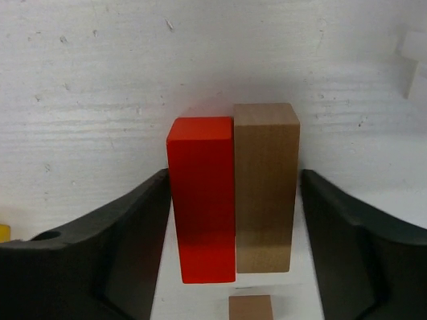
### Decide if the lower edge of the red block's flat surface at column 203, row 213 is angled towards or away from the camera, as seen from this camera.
away

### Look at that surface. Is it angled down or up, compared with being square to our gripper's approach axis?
up

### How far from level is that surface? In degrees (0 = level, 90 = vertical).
1 deg

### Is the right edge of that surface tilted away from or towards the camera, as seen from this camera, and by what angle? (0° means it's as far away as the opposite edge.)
5 deg towards

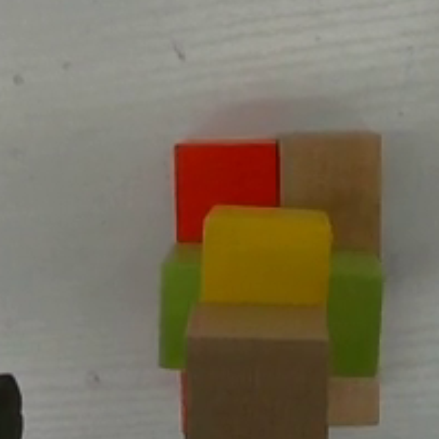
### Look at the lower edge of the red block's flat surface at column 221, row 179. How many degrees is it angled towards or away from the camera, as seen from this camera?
3 deg away

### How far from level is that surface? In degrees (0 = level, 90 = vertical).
2 deg

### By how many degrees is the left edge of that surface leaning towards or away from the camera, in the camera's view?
4 deg away

